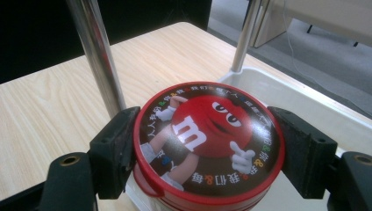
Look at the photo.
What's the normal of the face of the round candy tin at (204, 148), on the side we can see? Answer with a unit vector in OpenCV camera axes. (0.05, -0.65, -0.75)
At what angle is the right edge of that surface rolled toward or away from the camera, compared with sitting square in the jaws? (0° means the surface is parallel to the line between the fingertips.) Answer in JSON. {"direction": "away", "degrees": 3}
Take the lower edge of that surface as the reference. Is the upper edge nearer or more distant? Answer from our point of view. More distant.
